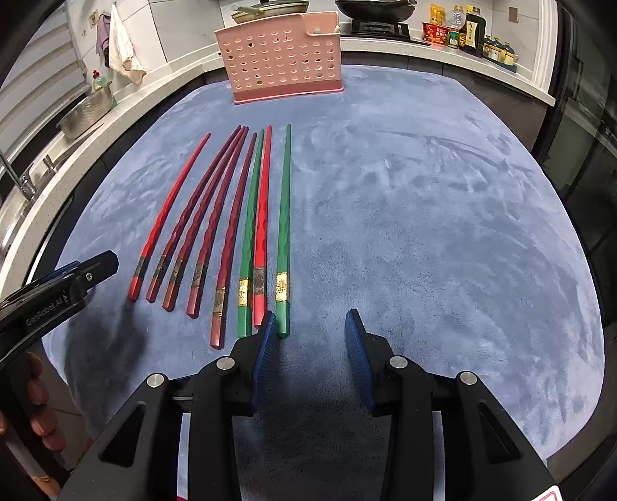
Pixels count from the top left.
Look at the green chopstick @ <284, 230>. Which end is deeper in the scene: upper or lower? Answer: Upper.
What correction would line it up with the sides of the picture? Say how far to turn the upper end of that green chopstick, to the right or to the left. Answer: Turn it left by 2 degrees.
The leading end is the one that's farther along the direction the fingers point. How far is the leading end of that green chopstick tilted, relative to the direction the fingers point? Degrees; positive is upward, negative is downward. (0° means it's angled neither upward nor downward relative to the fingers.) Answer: 43
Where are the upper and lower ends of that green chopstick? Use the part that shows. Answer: <289, 124> and <282, 337>
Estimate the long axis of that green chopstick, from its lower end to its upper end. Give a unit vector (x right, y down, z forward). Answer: [-0.04, -0.83, 0.56]
